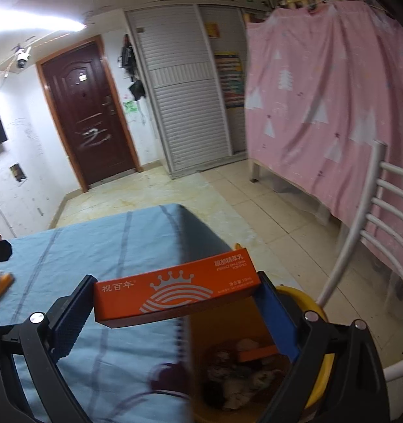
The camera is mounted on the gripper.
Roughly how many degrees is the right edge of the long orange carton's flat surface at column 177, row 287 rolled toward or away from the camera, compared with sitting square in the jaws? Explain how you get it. Normal (right, down, forward): x=0.00, y=-0.64, z=-0.77
Line between the fingertips: x=0.99, y=0.01, z=0.14
Result: Toward the camera by 7 degrees
